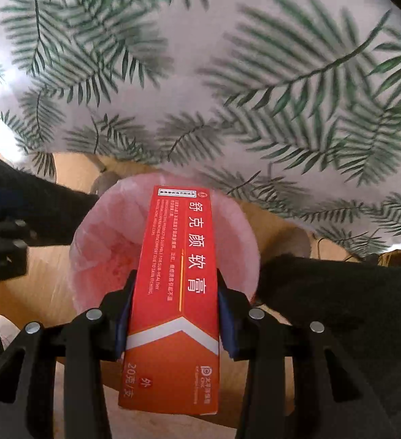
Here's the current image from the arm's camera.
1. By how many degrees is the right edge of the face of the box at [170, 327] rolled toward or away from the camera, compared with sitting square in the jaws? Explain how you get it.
Normal (right, down, forward): (0.14, -0.71, -0.69)
Line between the fingertips: (0.99, 0.00, 0.14)
Result: away by 2°
